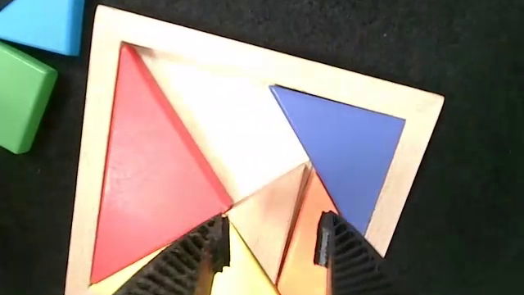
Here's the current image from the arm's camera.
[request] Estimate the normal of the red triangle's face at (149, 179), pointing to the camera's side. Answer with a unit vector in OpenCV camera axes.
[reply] x=-0.09, y=0.17, z=-0.98
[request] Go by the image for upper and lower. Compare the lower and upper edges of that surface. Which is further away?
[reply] lower
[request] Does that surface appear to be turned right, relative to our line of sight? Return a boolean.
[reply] false
